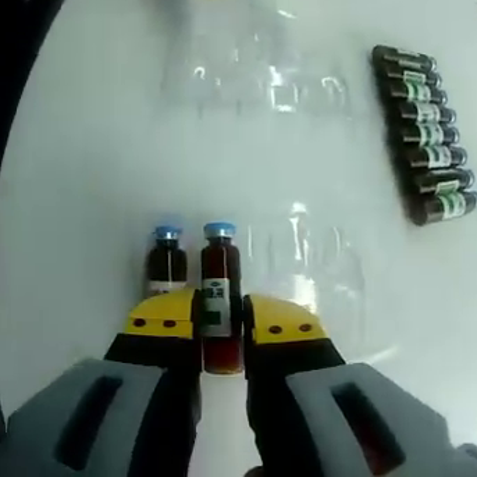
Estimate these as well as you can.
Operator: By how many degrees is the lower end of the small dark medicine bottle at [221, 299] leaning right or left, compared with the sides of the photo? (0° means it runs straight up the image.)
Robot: 2° right
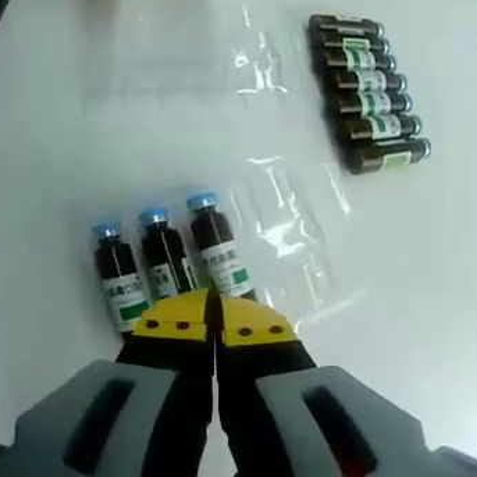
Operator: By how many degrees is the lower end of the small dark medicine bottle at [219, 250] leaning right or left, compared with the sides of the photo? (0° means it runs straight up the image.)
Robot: 22° right
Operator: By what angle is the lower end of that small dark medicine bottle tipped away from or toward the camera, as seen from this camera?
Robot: 2° toward
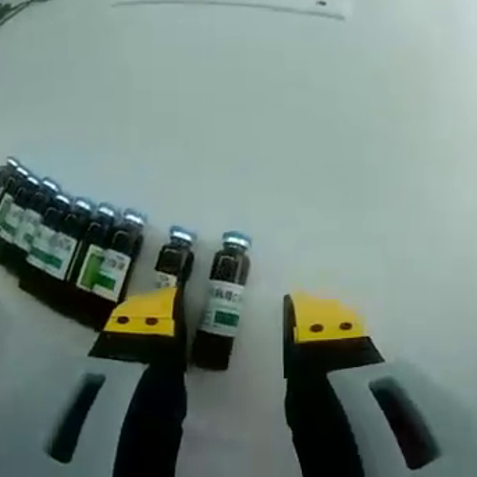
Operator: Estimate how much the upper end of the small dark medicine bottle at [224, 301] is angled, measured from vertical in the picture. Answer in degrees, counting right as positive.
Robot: 12
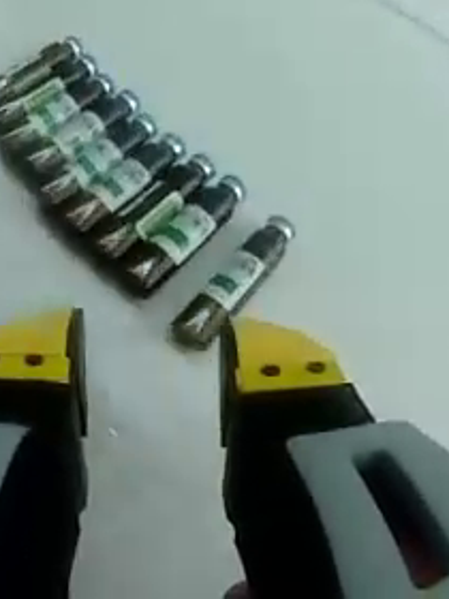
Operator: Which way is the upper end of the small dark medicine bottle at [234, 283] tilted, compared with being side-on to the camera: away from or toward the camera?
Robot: away
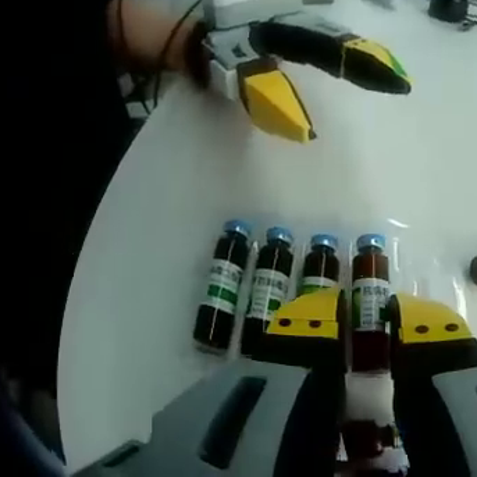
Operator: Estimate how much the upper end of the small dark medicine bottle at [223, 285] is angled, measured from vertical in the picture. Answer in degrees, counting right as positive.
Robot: 14
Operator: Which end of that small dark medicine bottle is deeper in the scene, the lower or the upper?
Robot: upper
